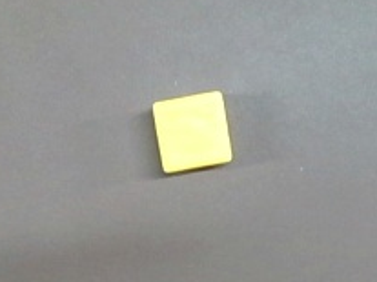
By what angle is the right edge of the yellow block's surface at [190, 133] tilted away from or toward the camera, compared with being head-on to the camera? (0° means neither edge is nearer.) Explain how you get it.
Normal (right, down, forward): [0.00, 0.03, -1.00]
Result: 0°
